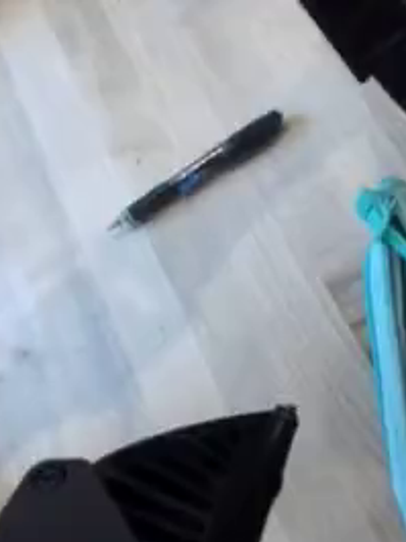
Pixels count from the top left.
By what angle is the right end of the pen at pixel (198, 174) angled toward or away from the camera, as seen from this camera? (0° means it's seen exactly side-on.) 3° toward the camera
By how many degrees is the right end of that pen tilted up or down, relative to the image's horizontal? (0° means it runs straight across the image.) 33° up
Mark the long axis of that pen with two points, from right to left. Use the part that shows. (283, 119) and (111, 231)
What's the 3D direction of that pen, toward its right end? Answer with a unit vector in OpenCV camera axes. x=0.81, y=-0.57, z=-0.12
